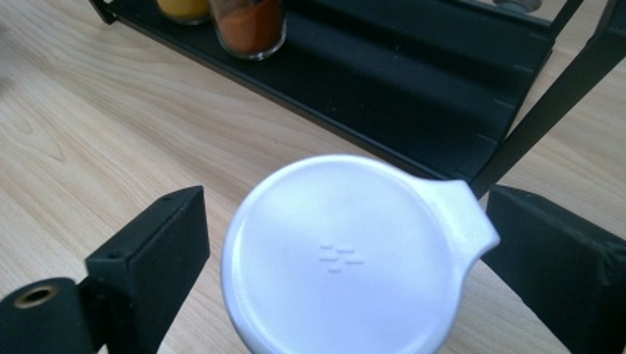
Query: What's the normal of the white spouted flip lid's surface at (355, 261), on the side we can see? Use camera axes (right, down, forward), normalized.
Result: (-0.05, -0.47, -0.88)
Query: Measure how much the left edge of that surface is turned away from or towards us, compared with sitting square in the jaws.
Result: Away from us by 3°
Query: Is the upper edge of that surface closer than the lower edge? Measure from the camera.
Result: No
